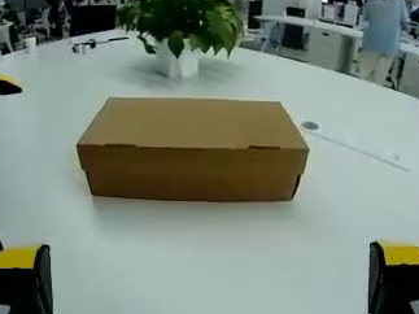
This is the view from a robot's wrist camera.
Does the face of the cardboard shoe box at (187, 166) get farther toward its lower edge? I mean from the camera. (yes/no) yes
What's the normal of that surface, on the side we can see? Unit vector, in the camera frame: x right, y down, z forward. x=0.02, y=0.60, z=-0.80
